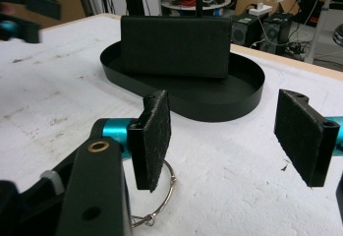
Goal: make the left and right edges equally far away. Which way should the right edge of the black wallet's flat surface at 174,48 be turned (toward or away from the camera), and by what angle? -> Turn it away from the camera by 17 degrees.
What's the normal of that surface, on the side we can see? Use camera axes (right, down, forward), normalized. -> x=-0.30, y=0.19, z=-0.93
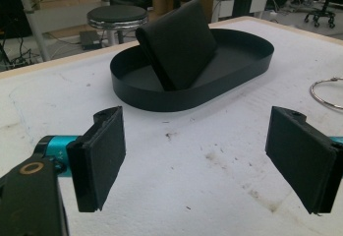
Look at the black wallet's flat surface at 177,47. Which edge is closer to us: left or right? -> The left edge.
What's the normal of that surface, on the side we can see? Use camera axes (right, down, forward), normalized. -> x=0.78, y=-0.13, z=-0.61
